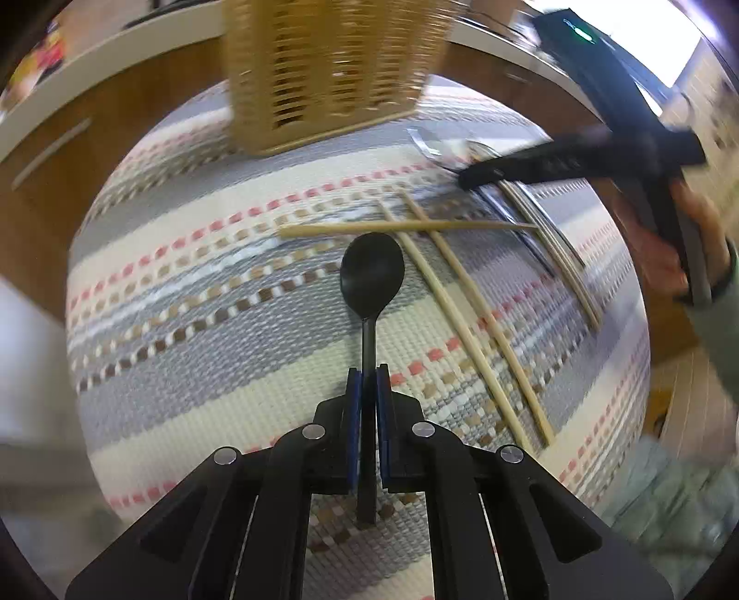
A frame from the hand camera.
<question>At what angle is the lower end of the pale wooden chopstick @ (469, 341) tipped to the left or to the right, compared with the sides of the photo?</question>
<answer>30 deg right</answer>
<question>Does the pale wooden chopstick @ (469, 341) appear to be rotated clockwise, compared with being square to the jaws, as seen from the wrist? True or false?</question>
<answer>false</answer>
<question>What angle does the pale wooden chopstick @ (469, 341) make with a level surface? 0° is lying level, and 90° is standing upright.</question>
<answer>2 deg</answer>
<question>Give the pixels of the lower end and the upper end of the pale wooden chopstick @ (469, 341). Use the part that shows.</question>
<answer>(529, 457) and (399, 230)</answer>
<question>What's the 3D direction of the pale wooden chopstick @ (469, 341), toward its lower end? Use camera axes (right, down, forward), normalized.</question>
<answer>(0.46, 0.84, -0.30)</answer>
